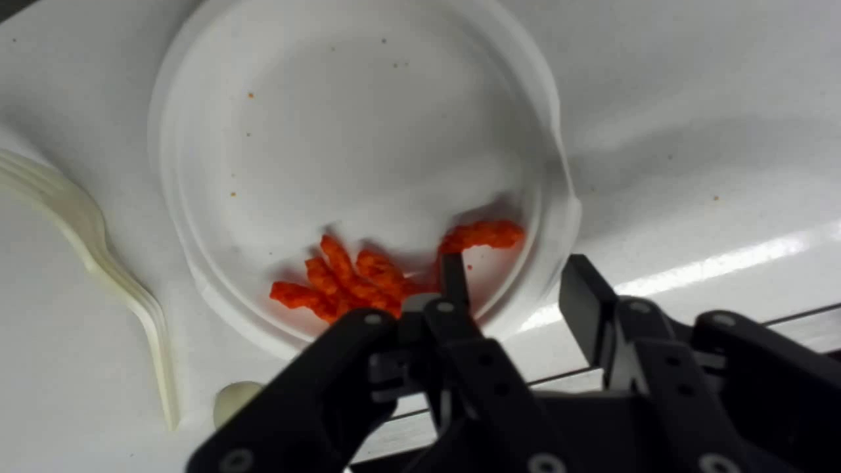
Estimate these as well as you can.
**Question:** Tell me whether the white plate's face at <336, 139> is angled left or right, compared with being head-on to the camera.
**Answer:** left

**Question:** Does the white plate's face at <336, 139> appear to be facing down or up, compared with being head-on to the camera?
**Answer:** down

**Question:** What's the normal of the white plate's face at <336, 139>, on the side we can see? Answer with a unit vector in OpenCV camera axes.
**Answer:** [-0.12, 0.37, -0.92]

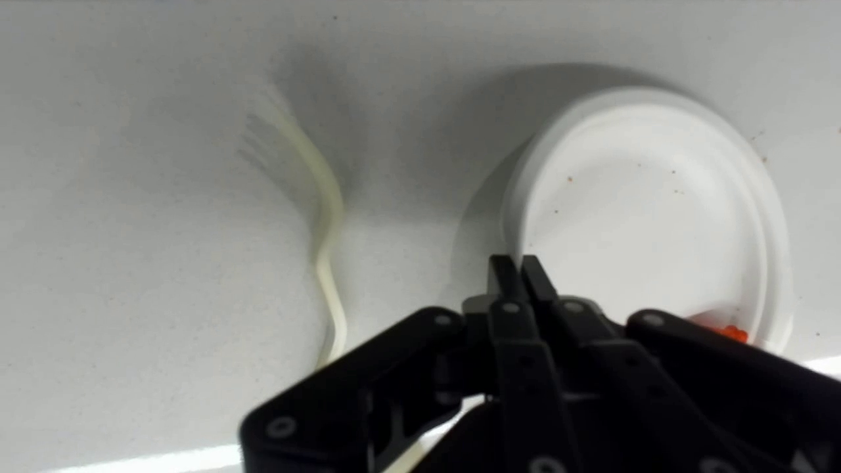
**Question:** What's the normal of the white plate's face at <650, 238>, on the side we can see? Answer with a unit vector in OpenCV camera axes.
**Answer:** [0.15, 0.18, -0.97]

